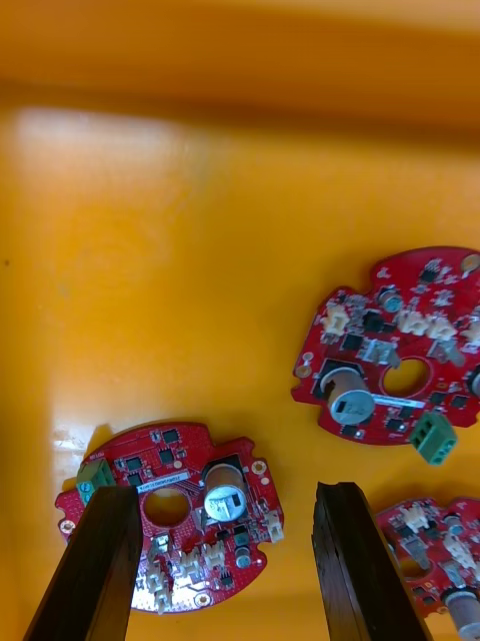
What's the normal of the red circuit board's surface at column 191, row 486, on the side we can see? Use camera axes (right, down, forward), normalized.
(0.10, 0.20, -0.98)
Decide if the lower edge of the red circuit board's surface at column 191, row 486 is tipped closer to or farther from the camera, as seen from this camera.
farther
